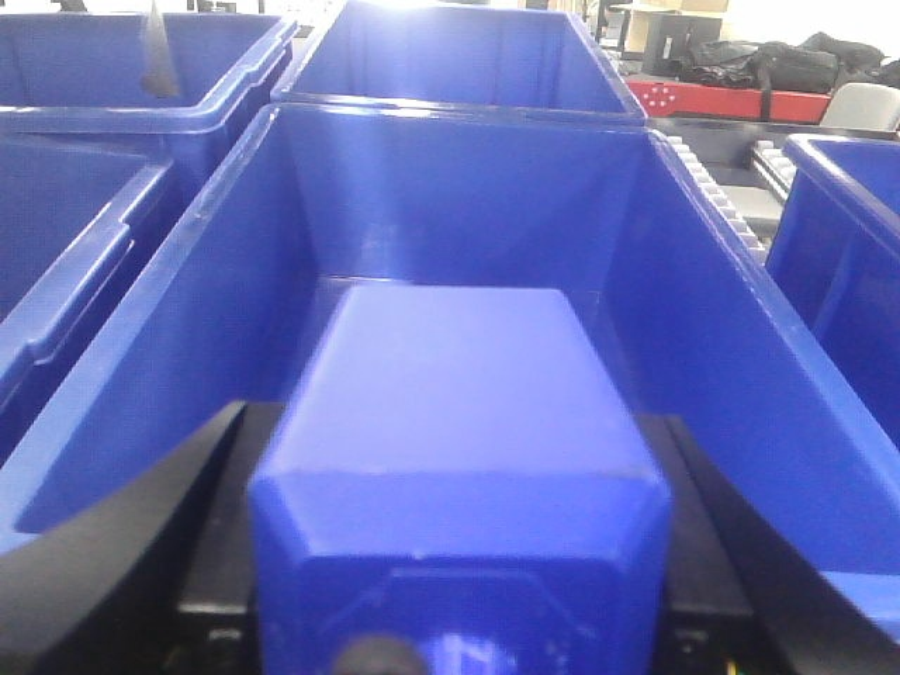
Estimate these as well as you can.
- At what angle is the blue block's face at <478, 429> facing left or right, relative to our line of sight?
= 4° right.
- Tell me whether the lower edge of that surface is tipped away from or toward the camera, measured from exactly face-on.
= Toward.
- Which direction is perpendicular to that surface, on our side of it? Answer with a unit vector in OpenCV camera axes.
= [0.02, -0.90, -0.45]
